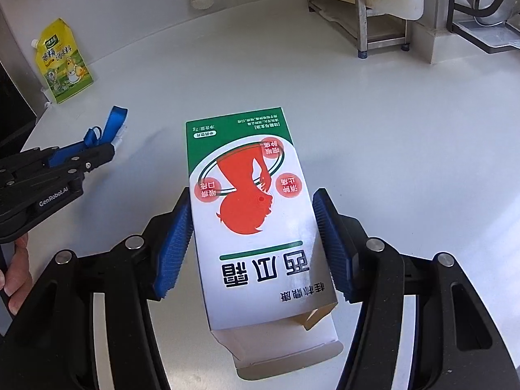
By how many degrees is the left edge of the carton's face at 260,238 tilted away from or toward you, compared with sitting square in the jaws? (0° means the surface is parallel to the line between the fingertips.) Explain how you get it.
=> Normal (right, down, forward): x=0.01, y=-0.41, z=-0.91
Line between the fingertips: x=1.00, y=0.00, z=0.02
Result: Away by 1 degree
